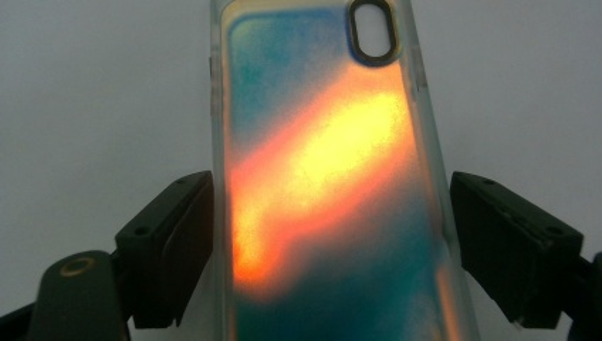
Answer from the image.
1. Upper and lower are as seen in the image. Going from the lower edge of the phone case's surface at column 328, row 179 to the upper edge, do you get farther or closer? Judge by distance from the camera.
Farther
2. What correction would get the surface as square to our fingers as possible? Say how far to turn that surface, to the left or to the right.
Turn it left by 2 degrees
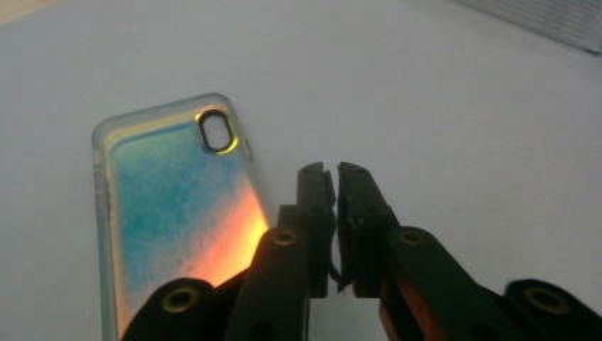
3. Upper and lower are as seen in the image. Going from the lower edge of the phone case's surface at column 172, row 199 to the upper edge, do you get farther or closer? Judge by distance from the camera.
Farther
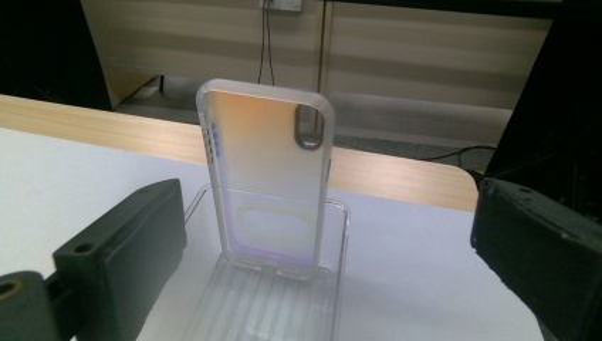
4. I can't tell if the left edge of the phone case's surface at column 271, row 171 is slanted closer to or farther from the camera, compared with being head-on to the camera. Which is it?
Farther
